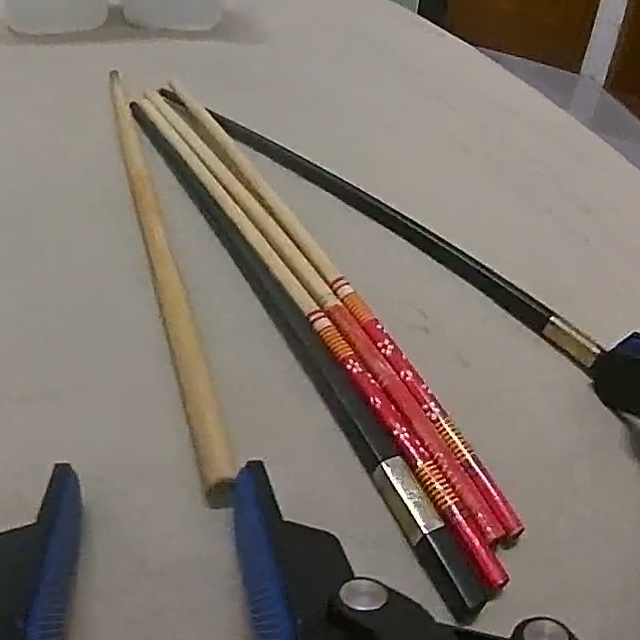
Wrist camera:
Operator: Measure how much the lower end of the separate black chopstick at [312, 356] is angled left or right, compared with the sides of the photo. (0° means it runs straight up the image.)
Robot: Right by 34 deg
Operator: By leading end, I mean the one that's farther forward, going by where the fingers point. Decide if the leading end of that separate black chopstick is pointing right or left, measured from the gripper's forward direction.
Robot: Left
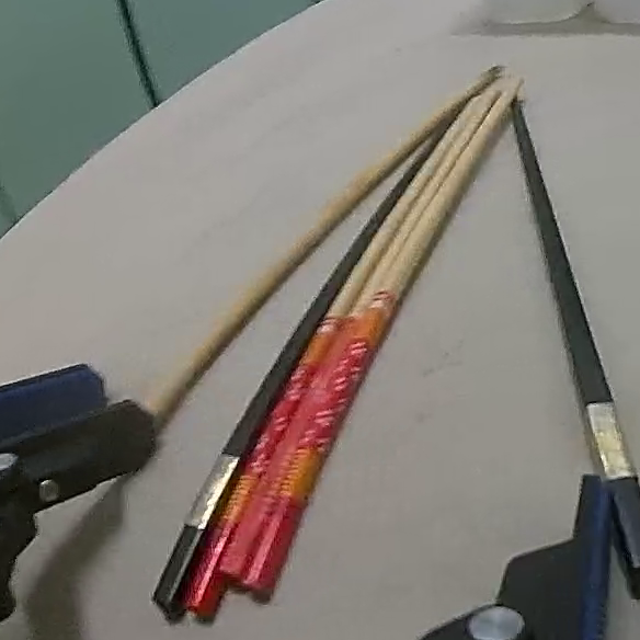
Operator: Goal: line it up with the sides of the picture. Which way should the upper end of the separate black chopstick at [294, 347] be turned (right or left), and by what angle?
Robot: Turn it left by 31 deg
